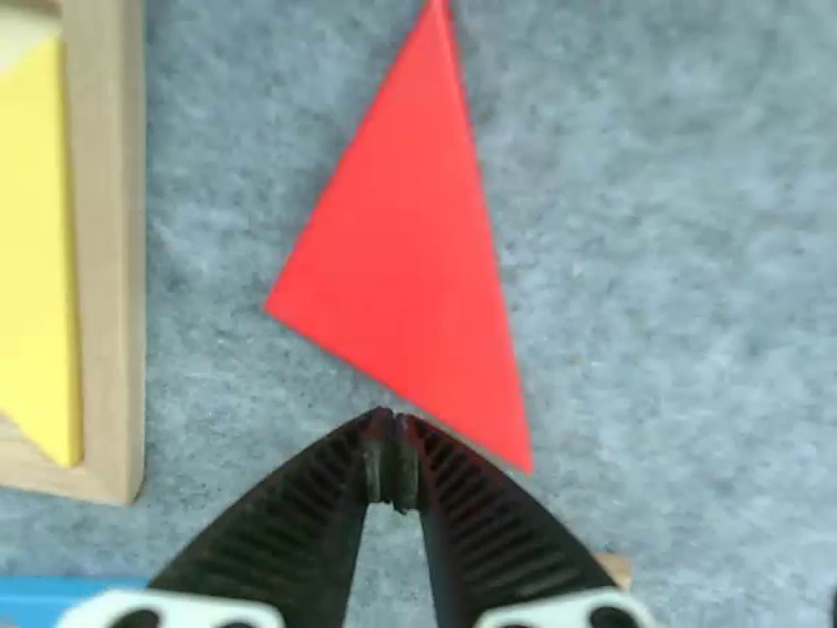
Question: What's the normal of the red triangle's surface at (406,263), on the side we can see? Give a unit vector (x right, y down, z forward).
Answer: (-0.11, 0.40, -0.91)

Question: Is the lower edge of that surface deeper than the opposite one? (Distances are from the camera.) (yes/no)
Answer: Yes

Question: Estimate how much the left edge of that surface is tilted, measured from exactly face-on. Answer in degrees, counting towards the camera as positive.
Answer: -8

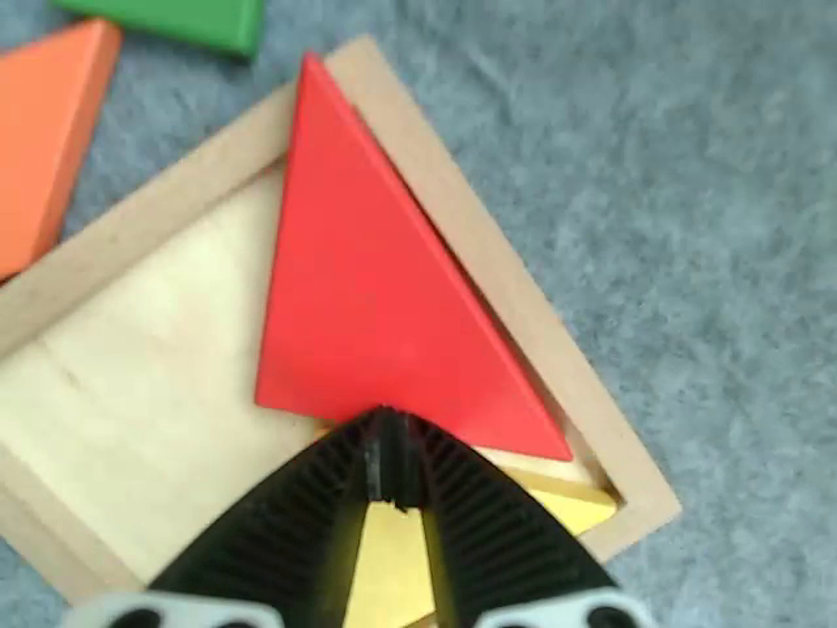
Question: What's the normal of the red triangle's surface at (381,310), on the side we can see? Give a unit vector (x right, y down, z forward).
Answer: (-0.04, 0.31, -0.95)

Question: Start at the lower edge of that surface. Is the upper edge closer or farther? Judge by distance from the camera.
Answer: Closer

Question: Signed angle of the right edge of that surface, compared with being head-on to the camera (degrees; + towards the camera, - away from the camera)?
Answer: 6

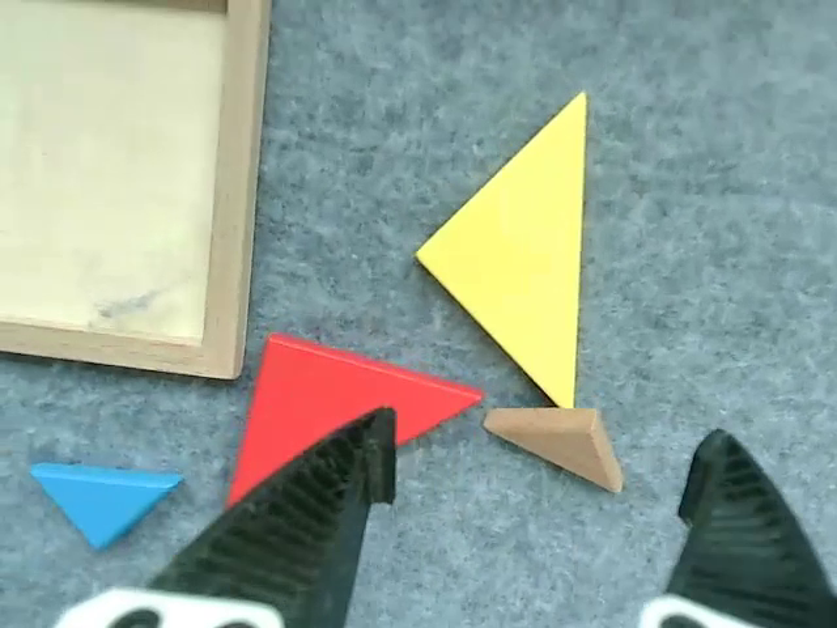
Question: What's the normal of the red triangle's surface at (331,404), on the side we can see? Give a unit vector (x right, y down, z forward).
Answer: (-0.06, 0.10, -0.99)

